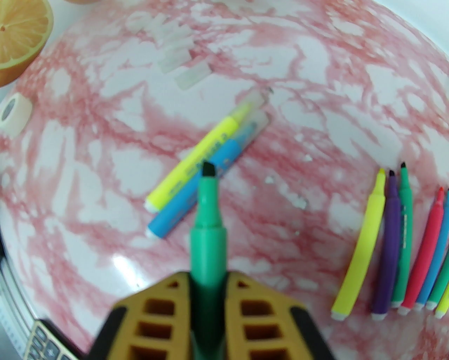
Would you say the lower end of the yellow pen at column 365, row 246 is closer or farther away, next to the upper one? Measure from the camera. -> closer
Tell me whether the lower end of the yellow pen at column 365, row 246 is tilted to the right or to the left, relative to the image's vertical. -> left
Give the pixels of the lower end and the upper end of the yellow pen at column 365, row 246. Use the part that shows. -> column 336, row 320 and column 381, row 168
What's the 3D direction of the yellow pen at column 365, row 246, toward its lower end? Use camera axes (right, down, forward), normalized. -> (-0.38, 0.89, -0.24)
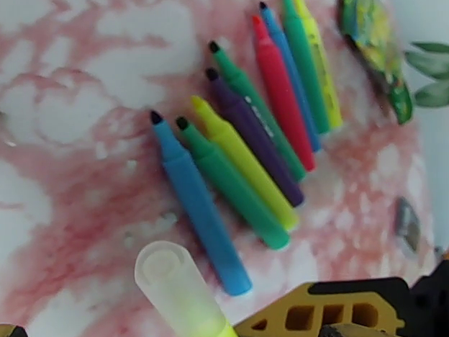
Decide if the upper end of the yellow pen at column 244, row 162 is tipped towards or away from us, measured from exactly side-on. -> towards
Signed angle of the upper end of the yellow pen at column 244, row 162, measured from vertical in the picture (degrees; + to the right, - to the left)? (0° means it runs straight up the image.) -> -39
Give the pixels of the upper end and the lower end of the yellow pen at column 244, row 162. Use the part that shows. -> column 192, row 96 and column 296, row 227
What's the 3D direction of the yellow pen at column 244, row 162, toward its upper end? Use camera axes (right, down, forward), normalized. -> (-0.55, -0.66, -0.51)
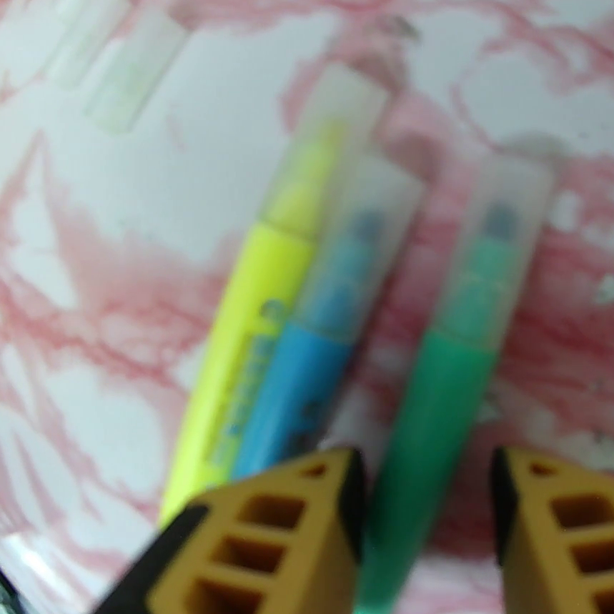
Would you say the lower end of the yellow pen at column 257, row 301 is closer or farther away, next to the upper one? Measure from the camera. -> farther away
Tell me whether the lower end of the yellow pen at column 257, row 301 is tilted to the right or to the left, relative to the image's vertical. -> left
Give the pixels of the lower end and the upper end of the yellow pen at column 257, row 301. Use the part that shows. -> column 186, row 533 and column 359, row 70
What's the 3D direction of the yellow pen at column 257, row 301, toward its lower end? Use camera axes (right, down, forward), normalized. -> (-0.38, 0.91, 0.20)
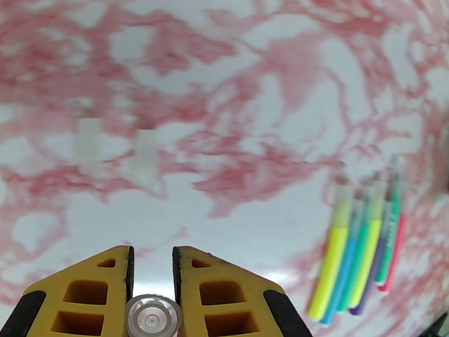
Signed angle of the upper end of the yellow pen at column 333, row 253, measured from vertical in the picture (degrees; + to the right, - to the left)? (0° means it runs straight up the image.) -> 14
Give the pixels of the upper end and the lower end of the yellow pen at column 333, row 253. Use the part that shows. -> column 346, row 185 and column 314, row 319
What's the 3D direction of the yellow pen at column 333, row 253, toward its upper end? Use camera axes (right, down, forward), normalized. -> (0.09, -0.99, -0.06)
